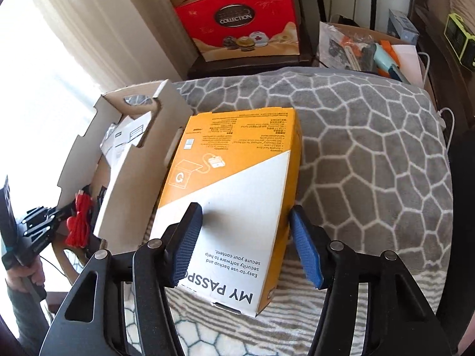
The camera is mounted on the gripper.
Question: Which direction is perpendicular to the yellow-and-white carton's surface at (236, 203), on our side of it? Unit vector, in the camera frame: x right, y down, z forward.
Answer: [-0.37, -0.32, -0.87]

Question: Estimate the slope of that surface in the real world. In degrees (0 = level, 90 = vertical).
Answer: 4 deg

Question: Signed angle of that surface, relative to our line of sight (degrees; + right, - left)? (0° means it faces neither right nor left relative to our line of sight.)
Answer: -22

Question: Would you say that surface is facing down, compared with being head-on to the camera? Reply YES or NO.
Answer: NO

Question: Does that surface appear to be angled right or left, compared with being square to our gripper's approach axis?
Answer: left

